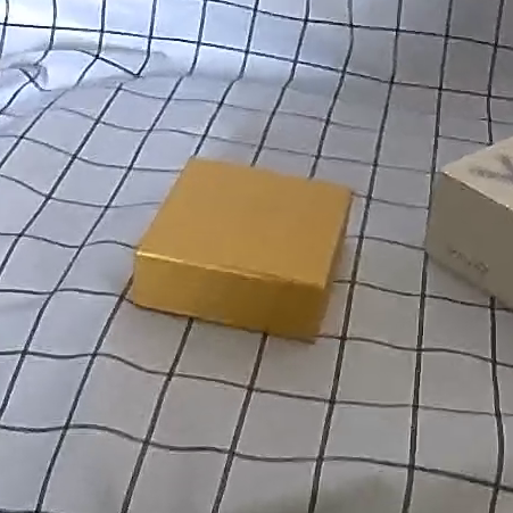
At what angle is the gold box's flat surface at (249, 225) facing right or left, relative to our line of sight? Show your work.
Normal (right, down, forward): (0.08, -0.77, -0.63)
Result: 7 degrees right

